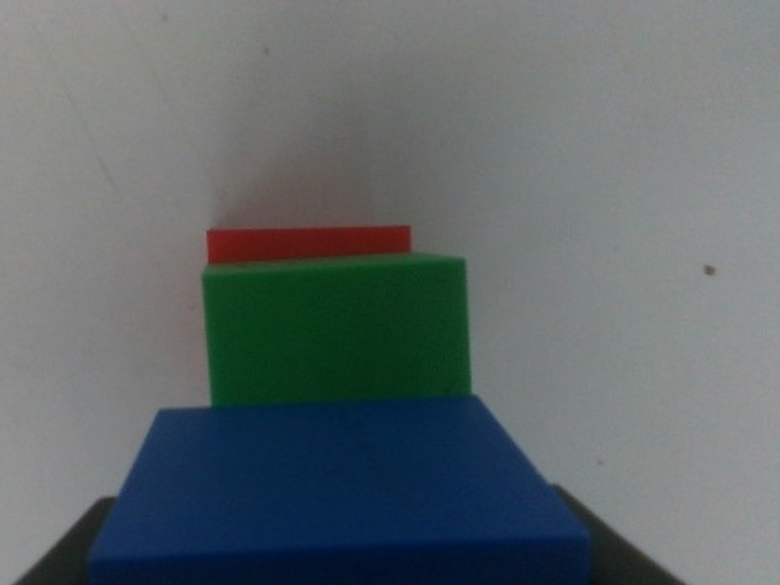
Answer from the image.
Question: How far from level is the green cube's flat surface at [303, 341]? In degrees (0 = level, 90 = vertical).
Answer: 4 degrees

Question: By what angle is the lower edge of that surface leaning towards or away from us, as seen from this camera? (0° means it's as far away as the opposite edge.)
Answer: 10 degrees away

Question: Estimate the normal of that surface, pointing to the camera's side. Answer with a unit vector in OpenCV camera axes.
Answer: (0.23, 0.12, -0.97)

